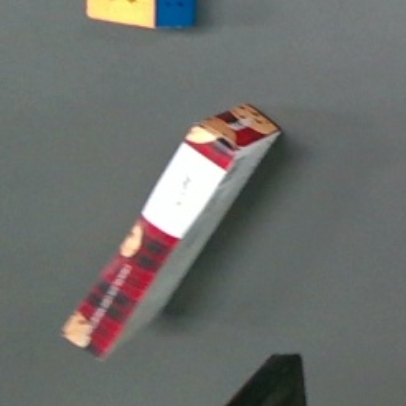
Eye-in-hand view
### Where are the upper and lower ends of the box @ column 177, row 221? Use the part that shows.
column 250, row 105 and column 94, row 355

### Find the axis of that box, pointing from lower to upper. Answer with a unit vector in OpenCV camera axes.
[0.42, -0.75, -0.51]

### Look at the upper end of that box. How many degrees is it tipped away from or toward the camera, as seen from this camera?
toward by 34°

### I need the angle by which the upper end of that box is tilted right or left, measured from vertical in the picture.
right by 32°

